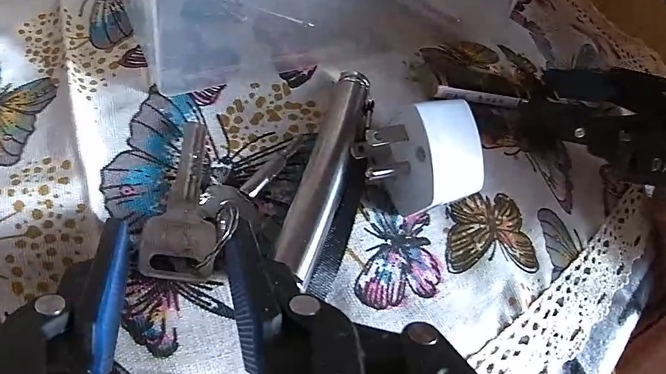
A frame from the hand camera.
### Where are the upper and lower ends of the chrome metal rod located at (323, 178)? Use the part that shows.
(355, 72) and (282, 282)

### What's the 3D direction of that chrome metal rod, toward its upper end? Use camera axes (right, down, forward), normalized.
[0.24, -0.75, 0.61]

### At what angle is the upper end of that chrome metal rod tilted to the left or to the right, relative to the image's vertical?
19° right.

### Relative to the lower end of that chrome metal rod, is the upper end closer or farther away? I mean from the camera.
Farther away.

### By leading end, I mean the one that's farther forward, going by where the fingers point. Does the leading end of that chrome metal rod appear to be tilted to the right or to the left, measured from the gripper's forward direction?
Right.

